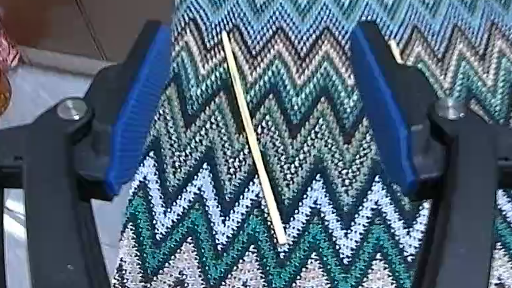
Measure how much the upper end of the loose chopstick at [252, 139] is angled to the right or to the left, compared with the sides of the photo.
left by 16 deg
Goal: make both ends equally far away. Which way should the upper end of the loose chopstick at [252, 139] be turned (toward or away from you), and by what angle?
turn it toward me by 25 deg
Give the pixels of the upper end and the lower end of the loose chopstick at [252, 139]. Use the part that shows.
[223, 30] and [284, 244]
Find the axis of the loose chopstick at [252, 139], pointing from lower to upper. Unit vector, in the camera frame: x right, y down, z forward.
[-0.24, -0.89, 0.38]
